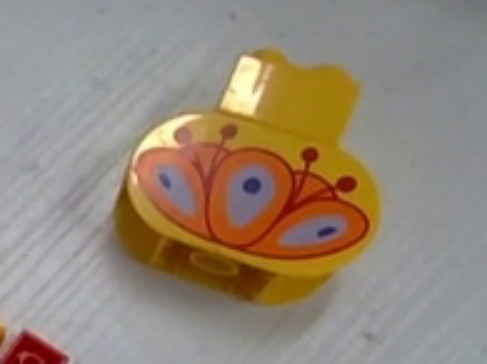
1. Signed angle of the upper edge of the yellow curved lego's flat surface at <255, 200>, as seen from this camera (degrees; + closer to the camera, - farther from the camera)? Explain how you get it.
Normal (right, down, forward): (0.18, -0.34, -0.92)
Result: -19
